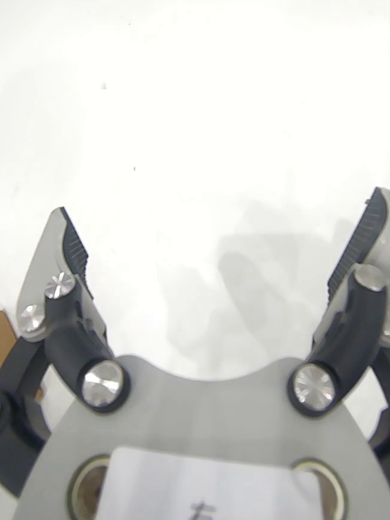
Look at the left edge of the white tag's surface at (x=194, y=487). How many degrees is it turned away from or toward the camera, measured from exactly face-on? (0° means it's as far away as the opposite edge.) 0°
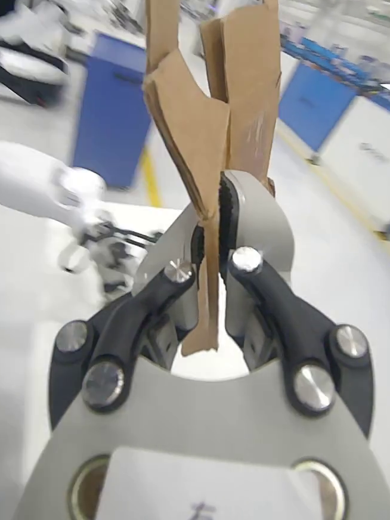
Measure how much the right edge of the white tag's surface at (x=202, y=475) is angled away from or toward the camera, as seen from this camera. 0°
